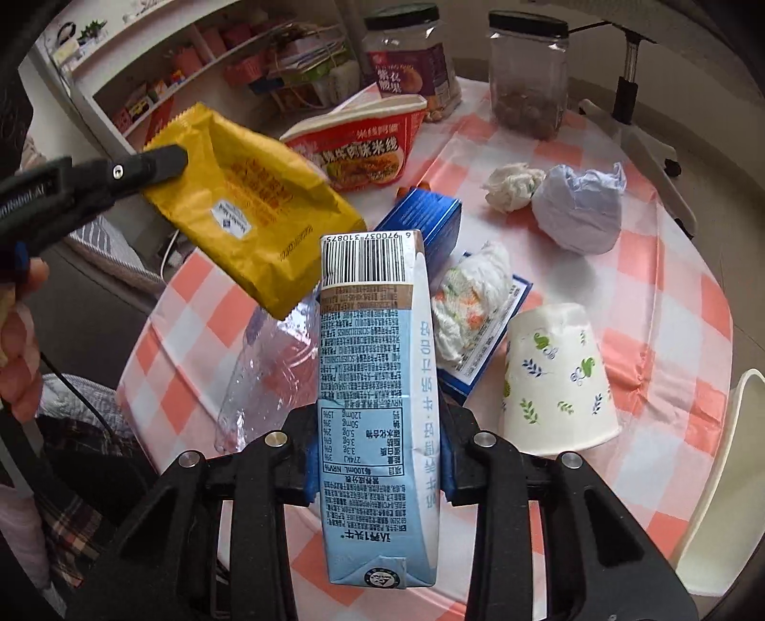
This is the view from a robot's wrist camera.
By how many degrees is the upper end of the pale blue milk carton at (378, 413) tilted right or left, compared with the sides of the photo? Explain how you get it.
Ends: upper (374, 231); lower (385, 590)
Result: Left by 2 degrees.
